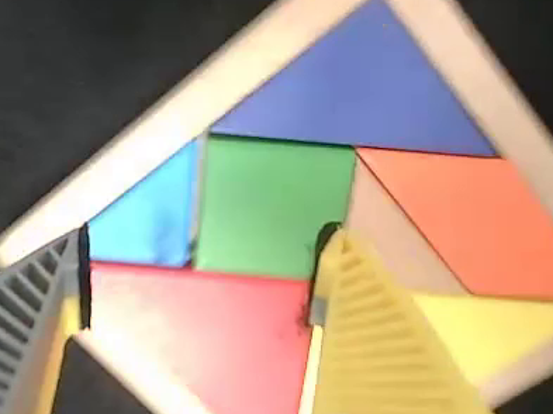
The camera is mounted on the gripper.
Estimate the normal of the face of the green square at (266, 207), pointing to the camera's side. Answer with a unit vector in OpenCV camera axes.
x=0.14, y=0.37, z=-0.92
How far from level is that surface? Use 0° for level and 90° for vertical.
4 deg.
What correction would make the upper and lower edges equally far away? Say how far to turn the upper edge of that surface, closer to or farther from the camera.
Turn it 22 deg farther from the camera.
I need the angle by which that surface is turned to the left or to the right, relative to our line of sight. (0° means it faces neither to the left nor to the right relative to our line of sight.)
8 deg right.
